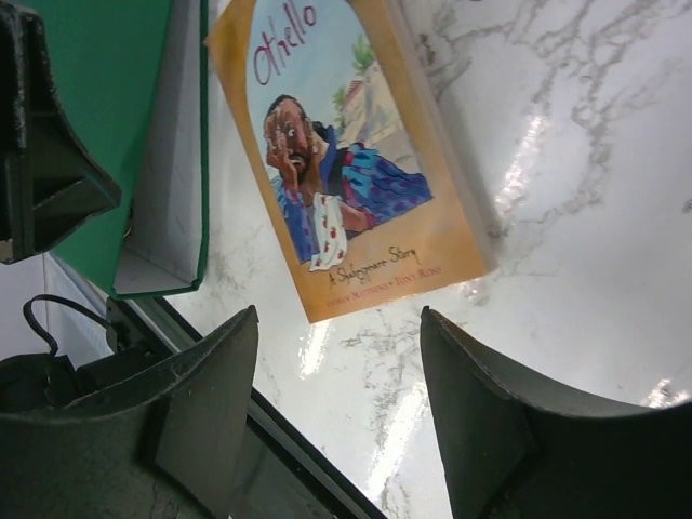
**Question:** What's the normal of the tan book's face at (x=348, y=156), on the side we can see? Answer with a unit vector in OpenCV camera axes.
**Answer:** [-0.69, 0.22, -0.69]

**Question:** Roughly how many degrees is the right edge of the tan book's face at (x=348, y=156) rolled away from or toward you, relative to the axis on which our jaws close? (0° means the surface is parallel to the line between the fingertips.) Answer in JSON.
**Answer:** {"direction": "toward", "degrees": 44}

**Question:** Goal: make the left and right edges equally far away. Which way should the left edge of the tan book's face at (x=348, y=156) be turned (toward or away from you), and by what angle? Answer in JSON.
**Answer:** {"turn": "toward", "degrees": 44}

